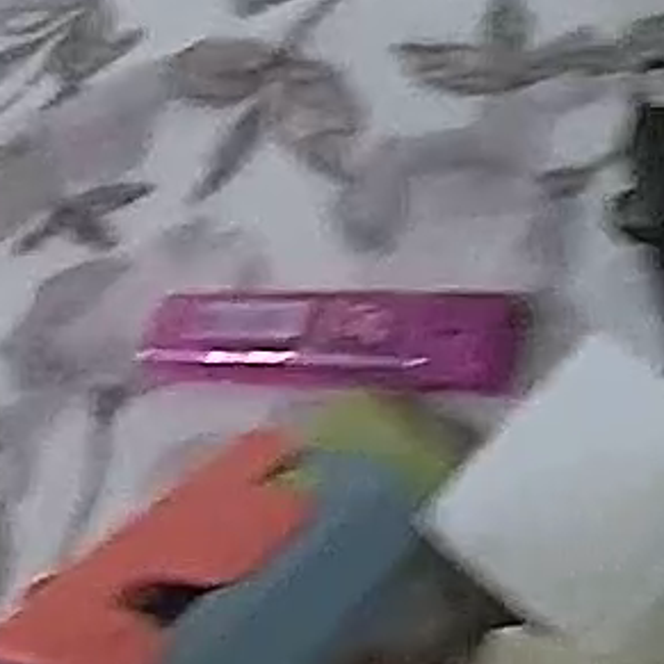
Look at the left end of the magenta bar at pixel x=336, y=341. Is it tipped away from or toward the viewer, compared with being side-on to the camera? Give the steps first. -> Ends: left x=140, y=338; right x=532, y=347
Axis, right to left (right, down, forward): x=-0.85, y=-0.03, z=0.53
Result: Away
